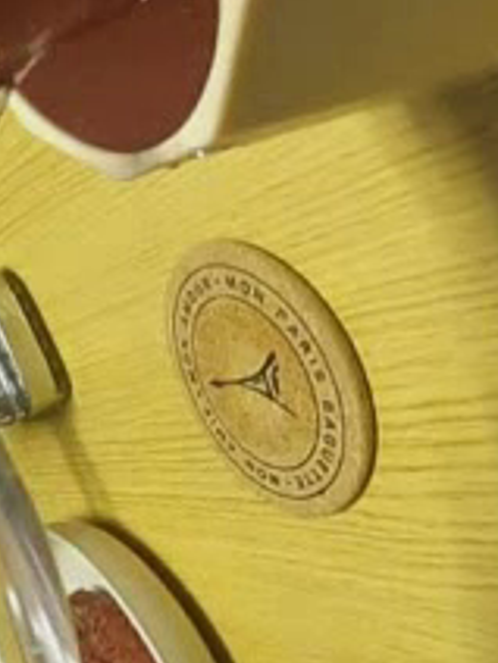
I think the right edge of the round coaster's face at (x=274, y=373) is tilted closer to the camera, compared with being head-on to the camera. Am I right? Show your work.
Normal (right, down, forward): x=-0.78, y=0.35, z=-0.53
Result: yes

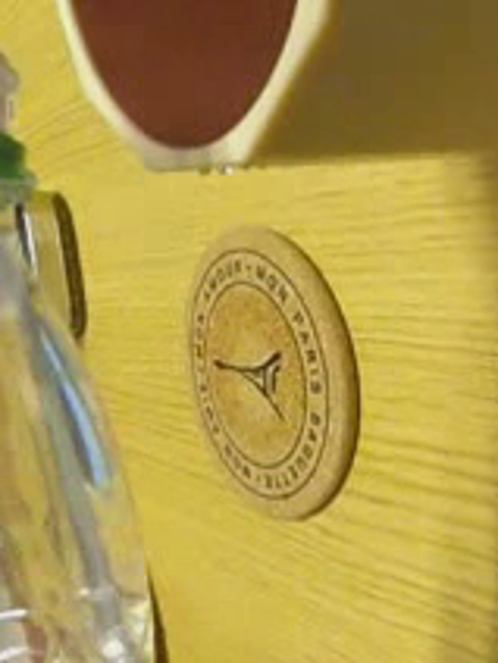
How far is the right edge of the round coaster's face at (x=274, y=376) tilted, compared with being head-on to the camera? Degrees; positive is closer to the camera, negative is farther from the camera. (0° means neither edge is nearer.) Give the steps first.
Normal (right, down, forward): x=-0.86, y=0.12, z=-0.49
Result: 59

